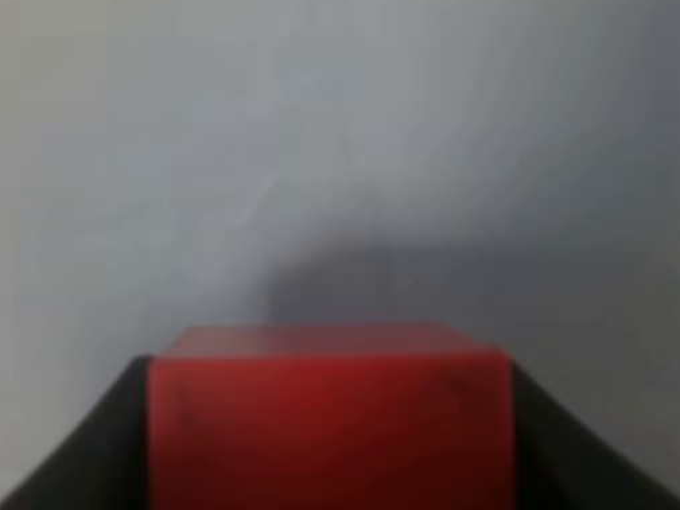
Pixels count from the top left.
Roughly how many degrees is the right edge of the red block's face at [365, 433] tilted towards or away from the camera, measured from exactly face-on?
Away by 7 degrees.
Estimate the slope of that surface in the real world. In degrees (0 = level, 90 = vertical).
12 degrees.
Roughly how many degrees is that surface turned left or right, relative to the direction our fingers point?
Left by 1 degree.
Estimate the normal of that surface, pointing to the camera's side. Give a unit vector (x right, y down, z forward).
[0.10, 0.06, -0.99]
